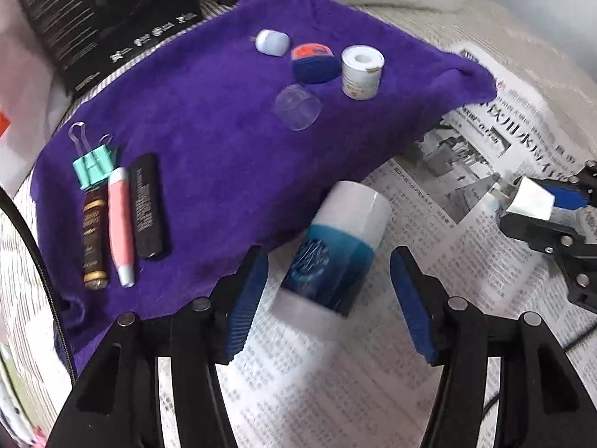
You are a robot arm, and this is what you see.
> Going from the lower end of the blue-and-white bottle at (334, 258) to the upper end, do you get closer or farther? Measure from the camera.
Farther
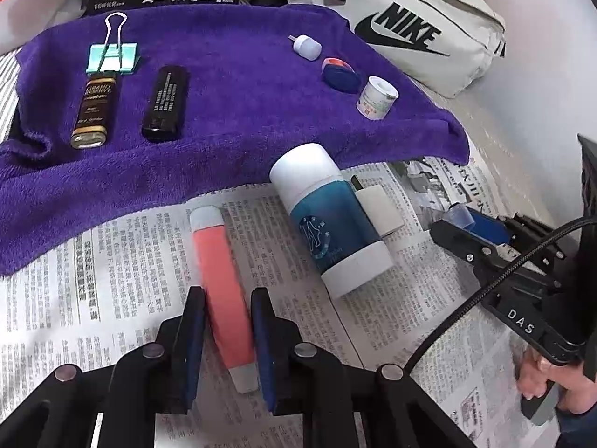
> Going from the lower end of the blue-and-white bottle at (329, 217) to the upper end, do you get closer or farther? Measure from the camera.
Farther
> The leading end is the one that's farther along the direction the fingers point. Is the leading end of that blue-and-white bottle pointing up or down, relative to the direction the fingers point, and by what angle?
Up by 48°
